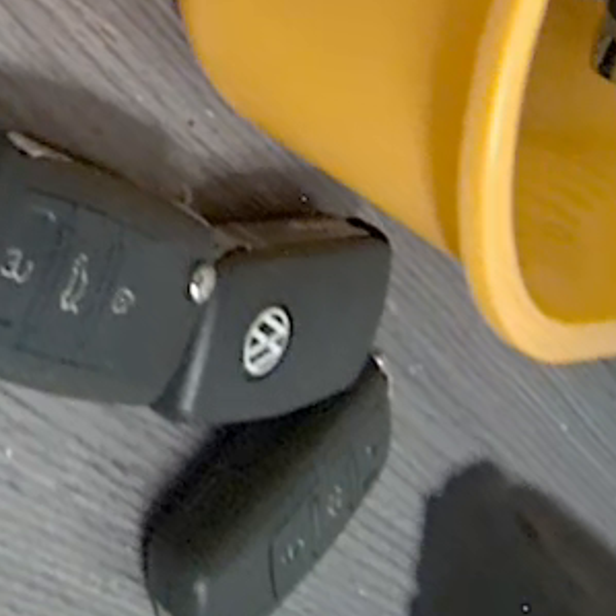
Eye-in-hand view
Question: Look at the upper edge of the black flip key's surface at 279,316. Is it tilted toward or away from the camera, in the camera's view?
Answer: toward

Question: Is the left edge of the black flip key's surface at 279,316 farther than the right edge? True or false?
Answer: false

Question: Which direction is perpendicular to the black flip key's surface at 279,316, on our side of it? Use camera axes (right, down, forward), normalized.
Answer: (0.79, 0.43, -0.44)

